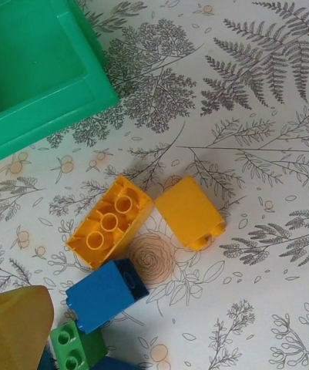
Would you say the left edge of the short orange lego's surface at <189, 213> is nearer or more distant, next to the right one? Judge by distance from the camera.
more distant
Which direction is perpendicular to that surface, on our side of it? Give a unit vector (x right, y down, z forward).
[-0.28, -0.20, -0.94]
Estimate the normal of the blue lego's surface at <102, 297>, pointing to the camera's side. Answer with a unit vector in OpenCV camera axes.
[-0.27, -0.18, -0.95]
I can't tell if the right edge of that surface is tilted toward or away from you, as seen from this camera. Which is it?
toward me
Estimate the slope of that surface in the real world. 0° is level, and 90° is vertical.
1°
